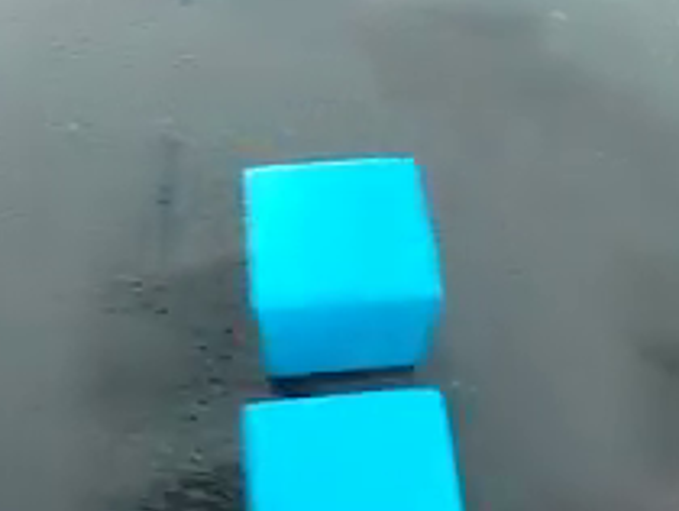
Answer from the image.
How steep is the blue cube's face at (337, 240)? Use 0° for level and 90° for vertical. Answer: 1°
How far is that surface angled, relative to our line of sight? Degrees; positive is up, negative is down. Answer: 34
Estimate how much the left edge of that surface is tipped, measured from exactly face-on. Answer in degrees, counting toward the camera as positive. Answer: 3
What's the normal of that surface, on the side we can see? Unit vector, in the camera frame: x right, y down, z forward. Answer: x=0.04, y=-0.55, z=-0.84
